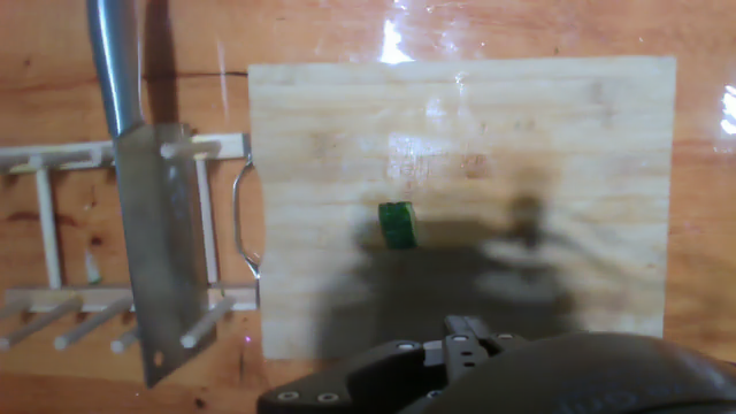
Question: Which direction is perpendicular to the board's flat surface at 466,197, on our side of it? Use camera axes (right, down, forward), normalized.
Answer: (-0.05, 0.14, -0.99)

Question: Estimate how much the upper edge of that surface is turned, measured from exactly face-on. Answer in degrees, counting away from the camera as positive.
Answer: -7

